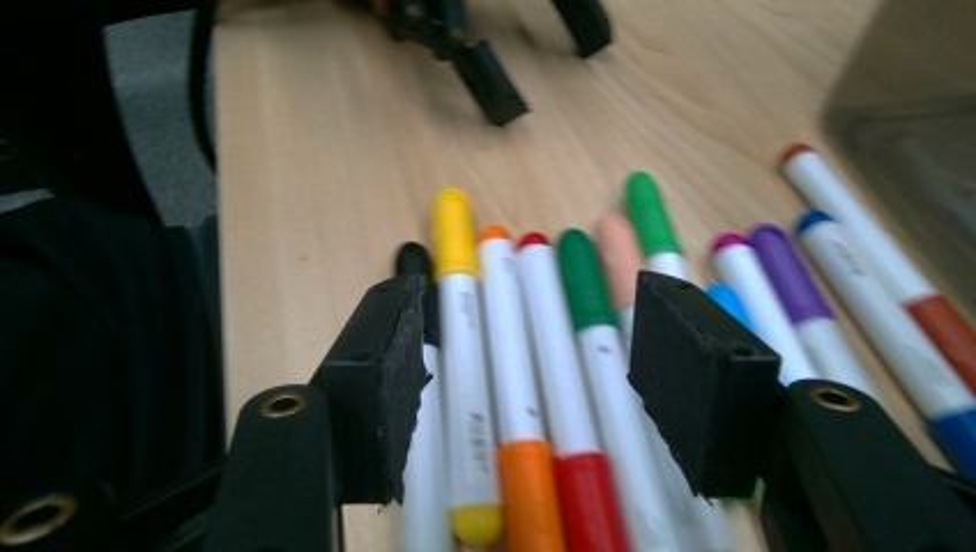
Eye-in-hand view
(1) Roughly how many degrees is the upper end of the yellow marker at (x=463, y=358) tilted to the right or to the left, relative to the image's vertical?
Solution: 4° to the left
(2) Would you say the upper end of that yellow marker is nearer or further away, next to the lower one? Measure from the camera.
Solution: further away
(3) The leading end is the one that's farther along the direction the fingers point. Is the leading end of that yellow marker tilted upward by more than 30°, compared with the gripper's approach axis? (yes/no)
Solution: yes
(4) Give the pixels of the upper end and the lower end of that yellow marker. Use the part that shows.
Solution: (x=450, y=189) and (x=477, y=545)
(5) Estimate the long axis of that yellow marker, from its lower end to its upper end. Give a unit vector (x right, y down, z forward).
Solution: (-0.10, -0.84, 0.54)
